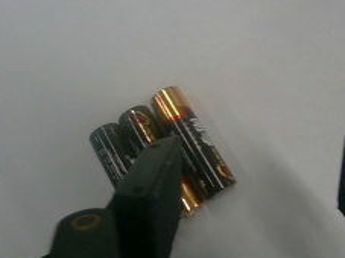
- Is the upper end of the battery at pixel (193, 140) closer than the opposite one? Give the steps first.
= Ends: upper (162, 89); lower (223, 189)
Axis, lower to upper (right, down, forward): [-0.49, -0.83, 0.27]
Result: No
